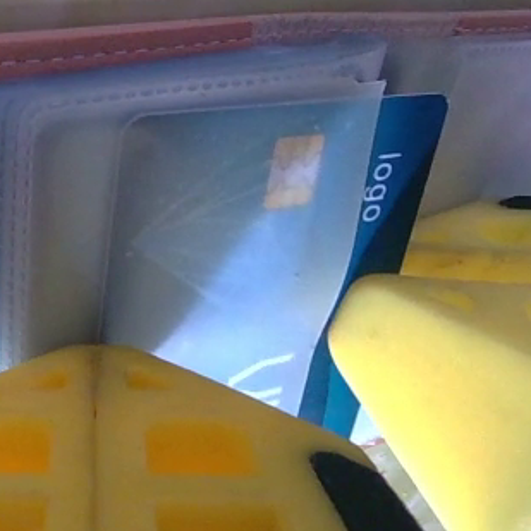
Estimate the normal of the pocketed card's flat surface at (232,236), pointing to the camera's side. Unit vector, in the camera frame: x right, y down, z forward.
(0.56, 0.52, -0.64)
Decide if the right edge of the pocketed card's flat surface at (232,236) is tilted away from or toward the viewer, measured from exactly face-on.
away
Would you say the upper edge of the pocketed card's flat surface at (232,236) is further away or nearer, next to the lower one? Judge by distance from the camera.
nearer
